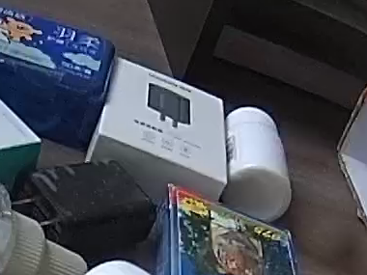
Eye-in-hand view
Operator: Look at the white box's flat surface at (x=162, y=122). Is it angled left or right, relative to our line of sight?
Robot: Right.
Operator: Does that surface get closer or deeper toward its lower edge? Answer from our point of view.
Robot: Closer.
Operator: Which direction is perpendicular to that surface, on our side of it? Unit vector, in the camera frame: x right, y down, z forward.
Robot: x=0.39, y=-0.78, z=-0.49
